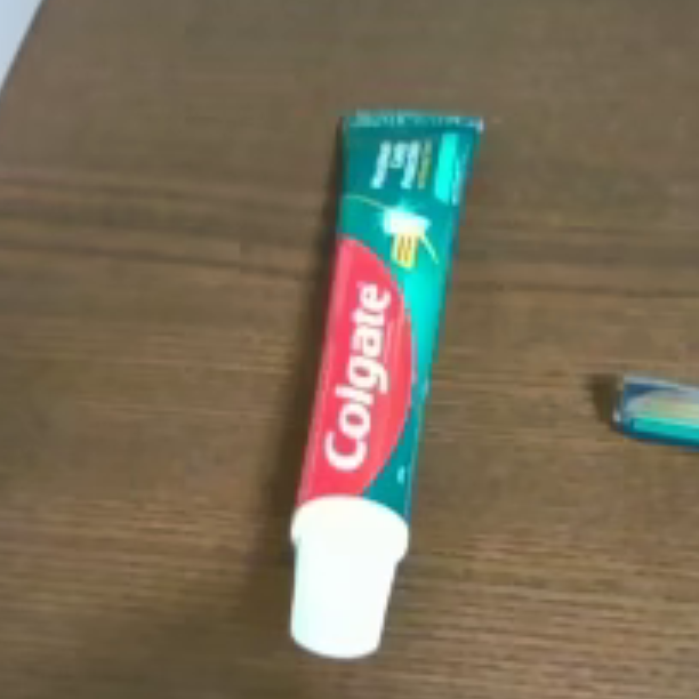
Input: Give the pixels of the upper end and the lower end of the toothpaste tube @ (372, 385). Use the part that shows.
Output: (418, 111) and (327, 656)
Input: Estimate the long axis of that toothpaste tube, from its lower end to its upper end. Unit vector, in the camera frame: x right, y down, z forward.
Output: x=0.15, y=-0.78, z=0.60
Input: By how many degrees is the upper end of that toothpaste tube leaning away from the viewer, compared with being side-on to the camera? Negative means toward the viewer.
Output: 38
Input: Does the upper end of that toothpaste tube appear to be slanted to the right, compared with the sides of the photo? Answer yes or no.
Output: yes
